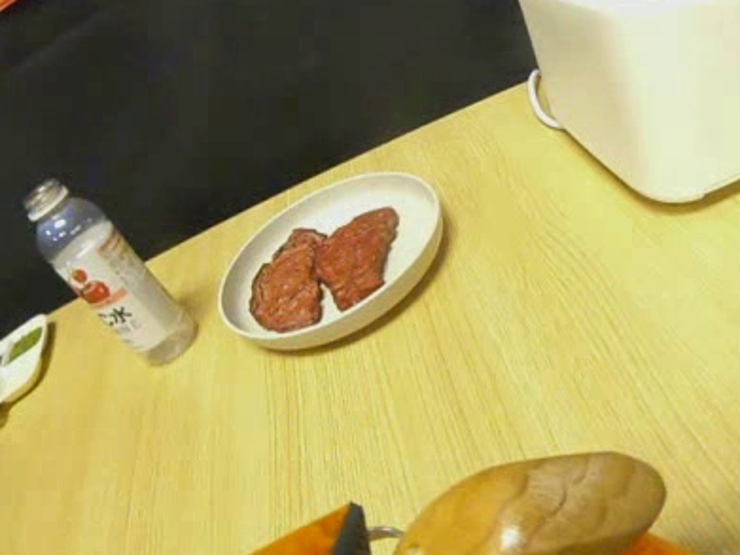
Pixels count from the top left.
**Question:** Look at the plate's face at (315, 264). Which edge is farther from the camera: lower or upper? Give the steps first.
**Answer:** Normal (right, down, forward): [-0.44, -0.66, -0.61]
Result: Upper

